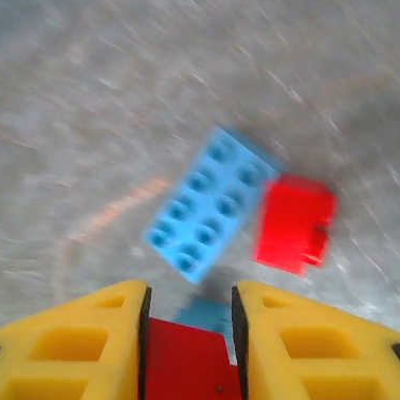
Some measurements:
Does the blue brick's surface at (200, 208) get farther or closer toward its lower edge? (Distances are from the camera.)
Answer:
Farther
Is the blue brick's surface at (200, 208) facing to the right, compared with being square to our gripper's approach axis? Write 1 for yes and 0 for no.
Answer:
0
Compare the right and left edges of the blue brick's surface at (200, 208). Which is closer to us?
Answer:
Right
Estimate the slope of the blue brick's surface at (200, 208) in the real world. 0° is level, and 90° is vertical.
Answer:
1 degree
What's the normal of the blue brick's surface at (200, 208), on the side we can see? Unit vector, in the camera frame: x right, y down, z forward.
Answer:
x=-0.38, y=0.14, z=-0.91
